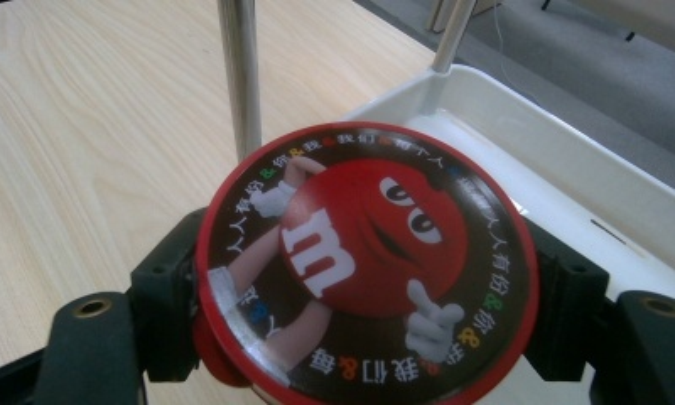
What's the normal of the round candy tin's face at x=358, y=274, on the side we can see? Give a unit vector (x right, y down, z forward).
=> x=0.09, y=-0.53, z=-0.85
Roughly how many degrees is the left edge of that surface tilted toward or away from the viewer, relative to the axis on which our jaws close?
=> toward by 2 deg
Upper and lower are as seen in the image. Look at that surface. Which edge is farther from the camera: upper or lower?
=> upper
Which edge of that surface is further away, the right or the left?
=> right
